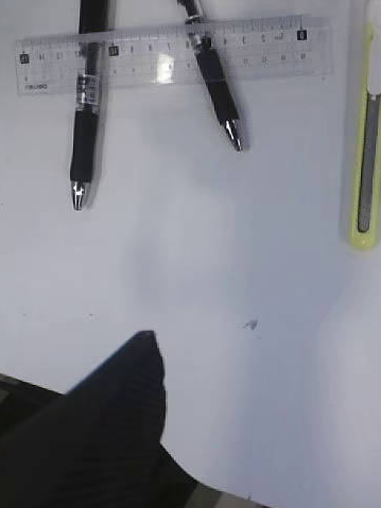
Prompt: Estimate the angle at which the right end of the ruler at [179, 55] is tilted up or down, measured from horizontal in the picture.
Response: up by 5 degrees

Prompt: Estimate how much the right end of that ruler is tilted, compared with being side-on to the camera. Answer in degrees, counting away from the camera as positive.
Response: -21

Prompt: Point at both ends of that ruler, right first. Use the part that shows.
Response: [330, 42] and [12, 69]

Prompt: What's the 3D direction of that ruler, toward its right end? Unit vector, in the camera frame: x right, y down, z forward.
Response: [0.94, -0.02, -0.35]

